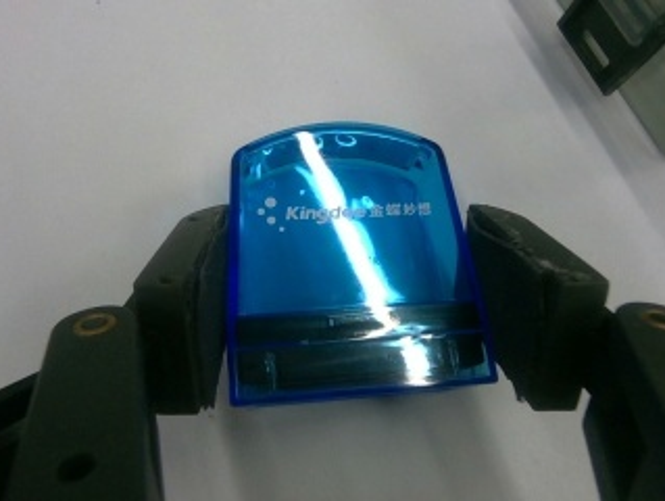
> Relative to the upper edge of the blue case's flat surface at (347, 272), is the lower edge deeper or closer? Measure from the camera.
closer
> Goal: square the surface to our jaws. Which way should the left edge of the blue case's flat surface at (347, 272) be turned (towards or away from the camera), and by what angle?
turn it away from the camera by 1 degree
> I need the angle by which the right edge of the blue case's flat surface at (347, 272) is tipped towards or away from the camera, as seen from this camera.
away from the camera by 5 degrees
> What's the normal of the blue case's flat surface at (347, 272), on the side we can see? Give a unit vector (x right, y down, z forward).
x=0.05, y=-0.32, z=-0.95
